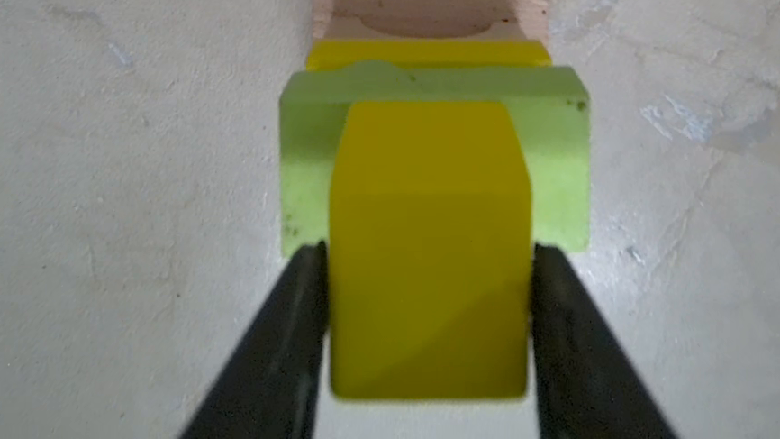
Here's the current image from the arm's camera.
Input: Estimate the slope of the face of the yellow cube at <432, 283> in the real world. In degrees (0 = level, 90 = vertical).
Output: 2 degrees
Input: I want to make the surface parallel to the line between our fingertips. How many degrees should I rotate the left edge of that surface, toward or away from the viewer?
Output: turn it toward the viewer by 1 degree
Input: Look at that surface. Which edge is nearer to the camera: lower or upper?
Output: the upper edge
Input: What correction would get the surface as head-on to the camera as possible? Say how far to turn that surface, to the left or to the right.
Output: 0 degrees
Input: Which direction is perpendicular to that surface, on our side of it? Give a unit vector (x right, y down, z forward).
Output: [-0.06, 0.47, -0.88]
